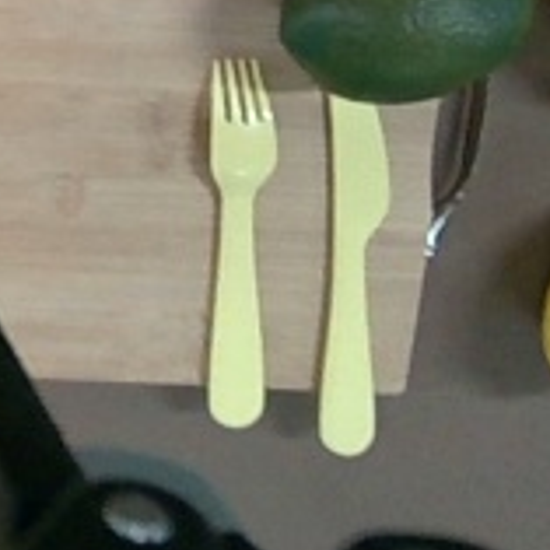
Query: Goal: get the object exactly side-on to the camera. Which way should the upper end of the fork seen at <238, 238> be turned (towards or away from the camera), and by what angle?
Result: Turn it 28° away from the camera
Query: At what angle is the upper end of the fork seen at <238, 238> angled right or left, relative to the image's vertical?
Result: 2° right
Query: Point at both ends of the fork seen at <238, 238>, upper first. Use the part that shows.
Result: <243, 60> and <232, 426>
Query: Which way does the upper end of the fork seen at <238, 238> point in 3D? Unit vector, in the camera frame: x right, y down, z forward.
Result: [0.08, -0.87, -0.49]
